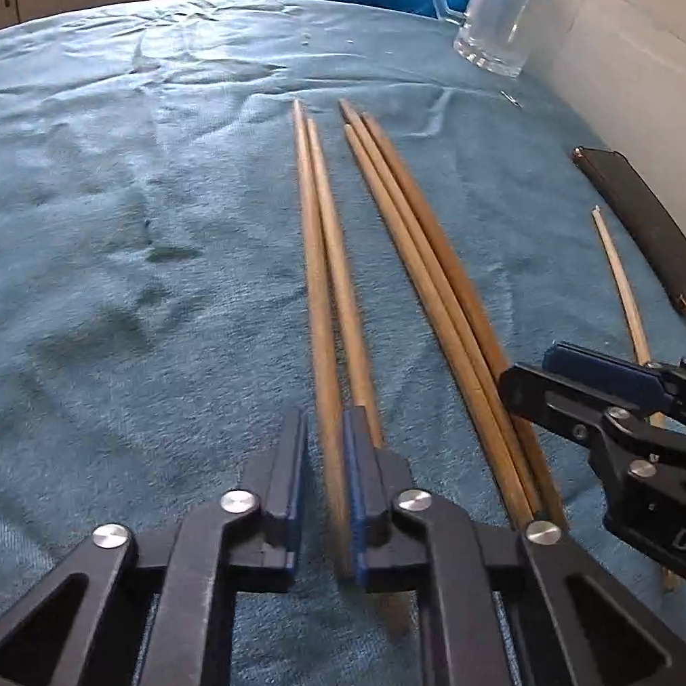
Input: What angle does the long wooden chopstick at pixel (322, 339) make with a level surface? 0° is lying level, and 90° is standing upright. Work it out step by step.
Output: Ends: lower (345, 578); upper (300, 100)
Axis, upper to lower (right, down, forward): x=0.11, y=0.89, z=-0.45
Up: x=0.23, y=-0.46, z=-0.86
Result: 0°.
